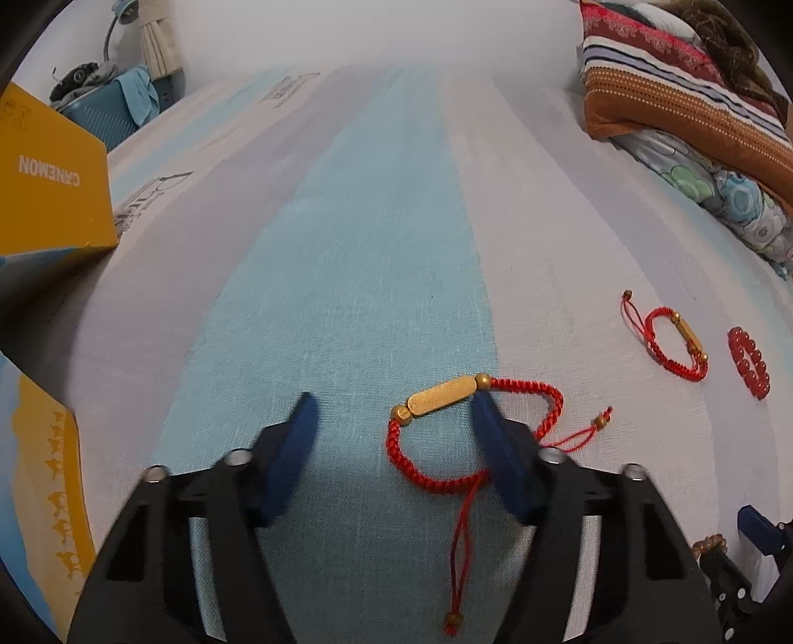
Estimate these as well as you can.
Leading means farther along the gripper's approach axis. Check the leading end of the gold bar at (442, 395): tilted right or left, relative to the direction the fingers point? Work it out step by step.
Ends: right (476, 381); left (407, 408)
Axis, left to right (right, down, forward): (0.93, -0.29, 0.23)
Fingers: (-0.02, -0.26, 0.97)
Result: right

